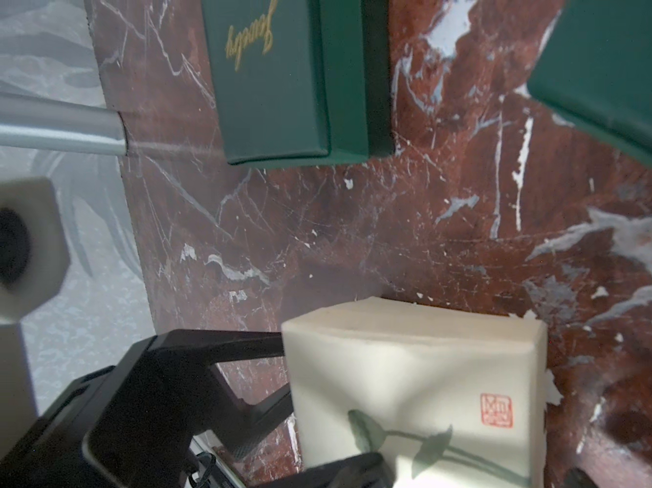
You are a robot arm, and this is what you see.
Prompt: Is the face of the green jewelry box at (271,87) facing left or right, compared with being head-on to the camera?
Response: Left

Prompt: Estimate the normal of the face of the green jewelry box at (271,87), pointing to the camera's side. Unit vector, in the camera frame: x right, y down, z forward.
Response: x=-0.84, y=0.11, z=-0.53

